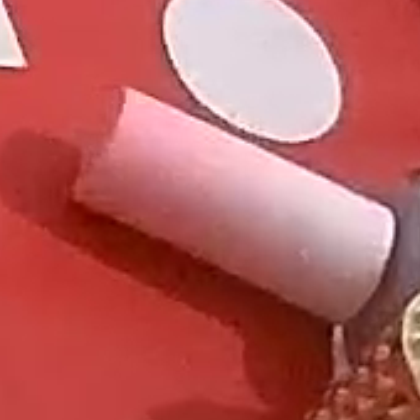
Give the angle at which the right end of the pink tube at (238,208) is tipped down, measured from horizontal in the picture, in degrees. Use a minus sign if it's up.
26

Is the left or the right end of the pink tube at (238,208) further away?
the right end

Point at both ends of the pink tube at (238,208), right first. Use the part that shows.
(381,280) and (94,138)

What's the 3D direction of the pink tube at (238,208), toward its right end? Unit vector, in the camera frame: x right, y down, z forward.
(0.89, 0.42, 0.20)

